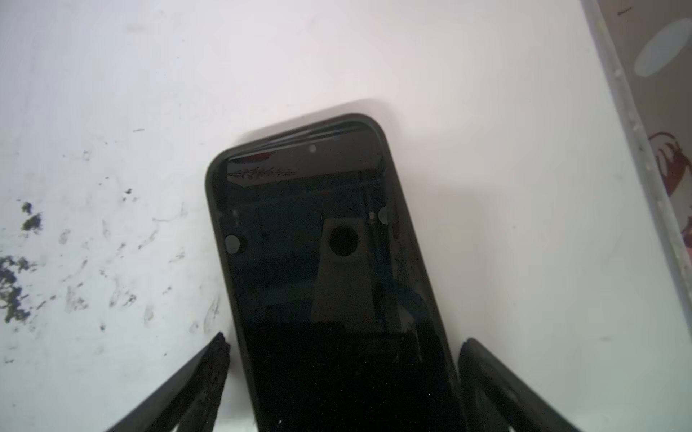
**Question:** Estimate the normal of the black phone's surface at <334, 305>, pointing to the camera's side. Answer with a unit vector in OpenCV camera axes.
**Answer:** x=-0.02, y=-0.08, z=-1.00

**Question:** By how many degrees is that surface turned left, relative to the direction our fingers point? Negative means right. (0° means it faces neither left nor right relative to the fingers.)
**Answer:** 2

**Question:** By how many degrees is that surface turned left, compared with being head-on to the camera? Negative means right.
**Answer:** 4

